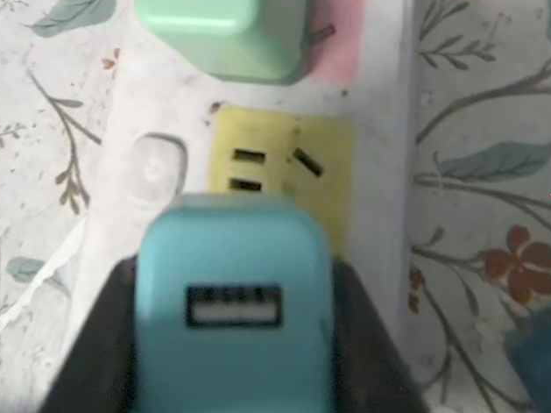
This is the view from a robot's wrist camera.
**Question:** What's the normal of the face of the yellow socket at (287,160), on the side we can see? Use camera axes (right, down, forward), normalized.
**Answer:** x=-0.26, y=0.00, z=-0.97

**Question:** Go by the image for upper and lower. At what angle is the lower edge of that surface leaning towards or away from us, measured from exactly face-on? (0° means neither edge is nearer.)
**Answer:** Towards us by 3 degrees.

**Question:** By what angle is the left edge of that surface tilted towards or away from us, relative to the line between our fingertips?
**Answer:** Away from us by 19 degrees.

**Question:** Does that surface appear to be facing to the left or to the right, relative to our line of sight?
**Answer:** To the left.

